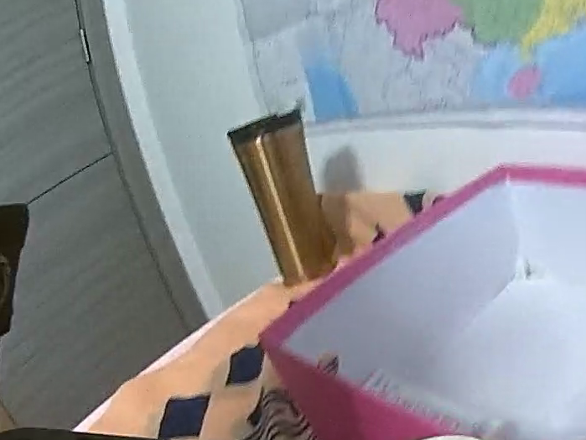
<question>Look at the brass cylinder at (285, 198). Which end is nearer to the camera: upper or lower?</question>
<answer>Upper</answer>
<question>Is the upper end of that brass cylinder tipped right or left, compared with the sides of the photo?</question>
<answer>Left</answer>
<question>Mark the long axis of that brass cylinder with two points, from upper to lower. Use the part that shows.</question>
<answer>(259, 117) and (315, 279)</answer>
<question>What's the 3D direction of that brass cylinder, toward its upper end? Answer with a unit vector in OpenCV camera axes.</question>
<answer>(-0.35, -0.88, -0.31)</answer>
